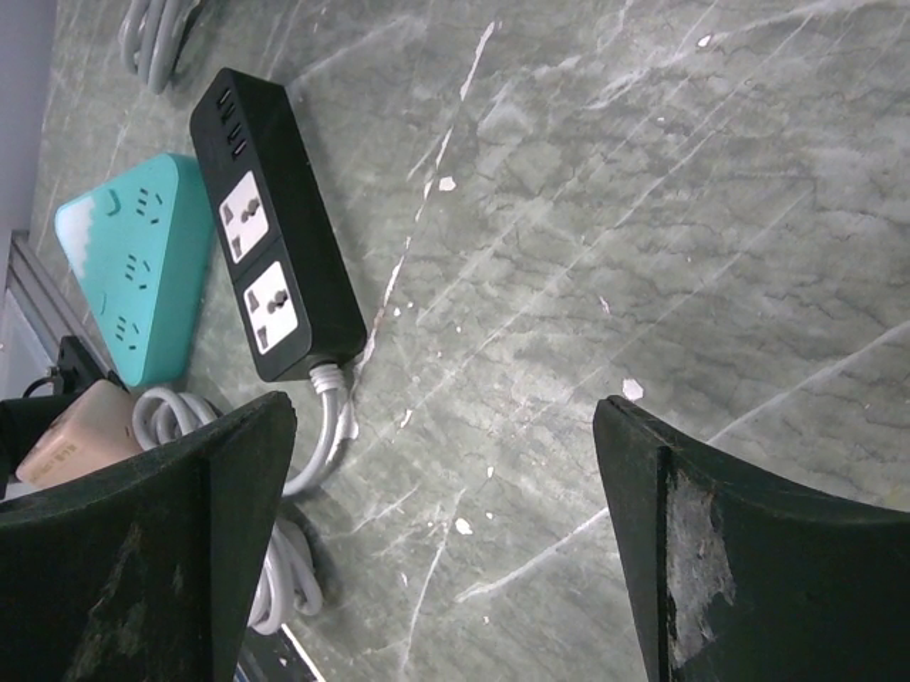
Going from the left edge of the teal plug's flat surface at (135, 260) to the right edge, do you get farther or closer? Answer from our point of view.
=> Closer
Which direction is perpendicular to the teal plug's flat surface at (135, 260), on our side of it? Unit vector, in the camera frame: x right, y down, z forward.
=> (-0.46, 0.13, -0.88)
